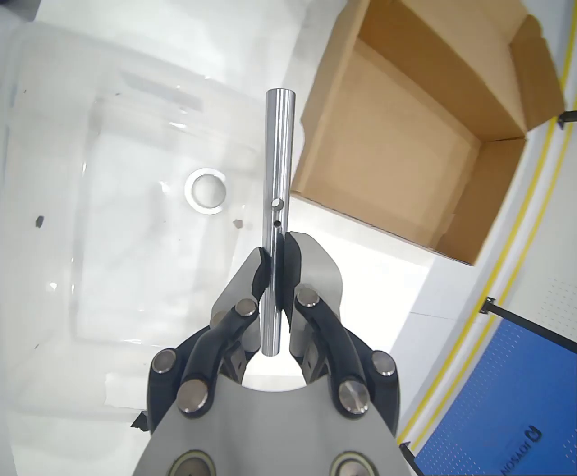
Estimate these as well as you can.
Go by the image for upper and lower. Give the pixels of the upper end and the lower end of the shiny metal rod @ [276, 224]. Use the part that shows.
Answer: [280, 88] and [271, 356]
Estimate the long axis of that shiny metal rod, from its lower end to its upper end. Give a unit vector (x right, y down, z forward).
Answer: (0.05, -0.97, -0.24)
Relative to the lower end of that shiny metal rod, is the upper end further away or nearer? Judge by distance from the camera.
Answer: nearer
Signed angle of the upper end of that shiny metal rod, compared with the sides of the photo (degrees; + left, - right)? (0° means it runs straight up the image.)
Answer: -2
